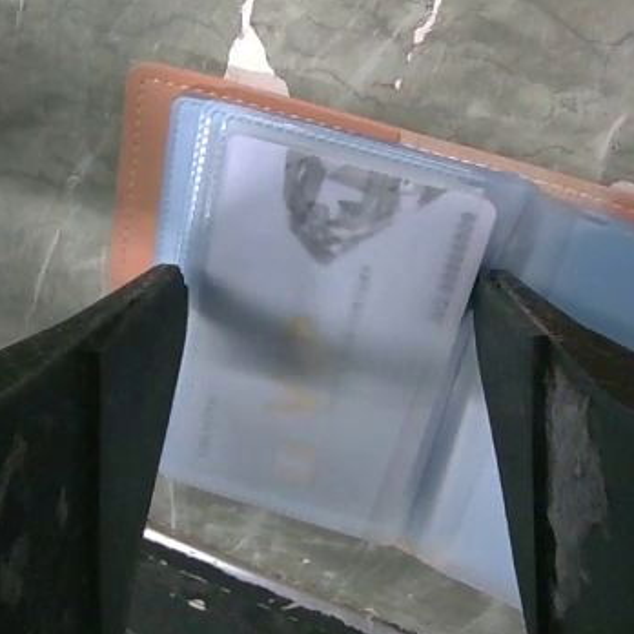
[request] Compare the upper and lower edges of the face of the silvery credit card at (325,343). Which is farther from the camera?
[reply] The lower edge
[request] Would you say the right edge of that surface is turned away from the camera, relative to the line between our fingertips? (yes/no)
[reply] No
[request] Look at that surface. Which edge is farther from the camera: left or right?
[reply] The left edge
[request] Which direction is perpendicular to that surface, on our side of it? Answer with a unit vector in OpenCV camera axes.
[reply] (-0.23, 0.50, -0.83)
